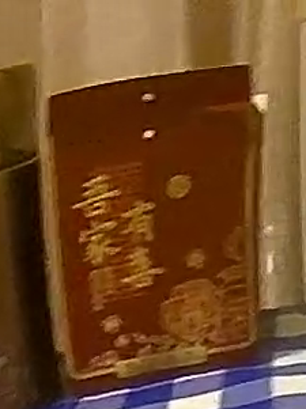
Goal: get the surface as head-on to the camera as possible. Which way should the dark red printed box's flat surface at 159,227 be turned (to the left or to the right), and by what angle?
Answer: Turn it 6° to the right.
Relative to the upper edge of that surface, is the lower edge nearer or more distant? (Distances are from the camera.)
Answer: More distant.
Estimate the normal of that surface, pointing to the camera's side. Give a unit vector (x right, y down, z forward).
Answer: [-0.11, 0.16, -0.98]
